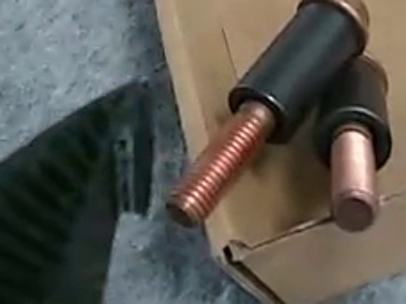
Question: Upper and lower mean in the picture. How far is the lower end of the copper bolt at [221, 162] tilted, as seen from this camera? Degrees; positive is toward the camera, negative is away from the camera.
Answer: 30

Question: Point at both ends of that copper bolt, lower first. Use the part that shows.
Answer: [173, 219] and [267, 107]

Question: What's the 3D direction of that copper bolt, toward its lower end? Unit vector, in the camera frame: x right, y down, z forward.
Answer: (-0.59, 0.65, -0.49)

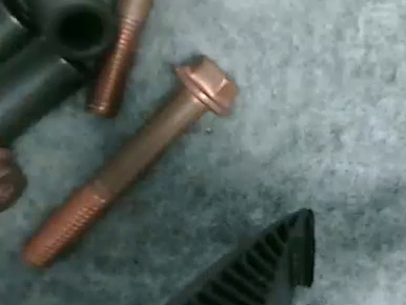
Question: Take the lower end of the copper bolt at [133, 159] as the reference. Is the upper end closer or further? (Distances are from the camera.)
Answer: closer

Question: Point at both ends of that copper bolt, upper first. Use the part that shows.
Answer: [222, 70] and [30, 265]

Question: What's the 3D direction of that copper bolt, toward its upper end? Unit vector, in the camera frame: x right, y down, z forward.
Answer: (0.67, -0.72, -0.16)

